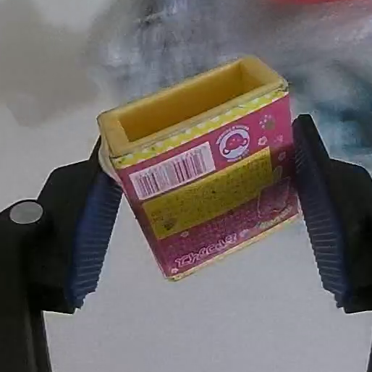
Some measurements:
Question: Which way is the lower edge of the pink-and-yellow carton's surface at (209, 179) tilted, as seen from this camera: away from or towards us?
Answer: Away.

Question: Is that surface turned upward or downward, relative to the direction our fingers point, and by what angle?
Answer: Down by 2 deg.

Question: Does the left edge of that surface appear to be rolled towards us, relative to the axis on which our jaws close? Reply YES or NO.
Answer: YES

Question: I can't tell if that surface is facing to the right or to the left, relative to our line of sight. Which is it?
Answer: Right.

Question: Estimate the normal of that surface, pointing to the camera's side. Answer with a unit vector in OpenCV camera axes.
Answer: (0.35, 0.59, -0.73)

